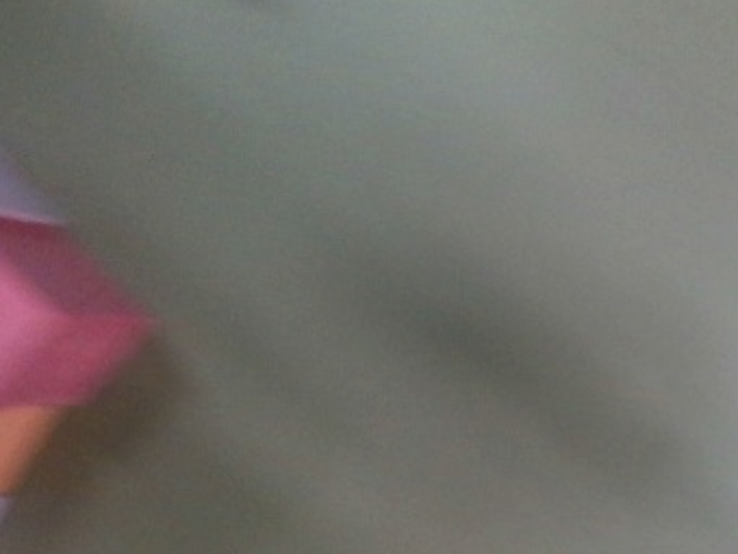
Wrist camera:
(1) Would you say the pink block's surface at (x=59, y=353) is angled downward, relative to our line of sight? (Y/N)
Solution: Y
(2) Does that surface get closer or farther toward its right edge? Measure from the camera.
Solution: Farther.
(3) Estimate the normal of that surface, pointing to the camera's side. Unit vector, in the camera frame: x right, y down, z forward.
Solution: x=0.65, y=0.68, z=-0.34
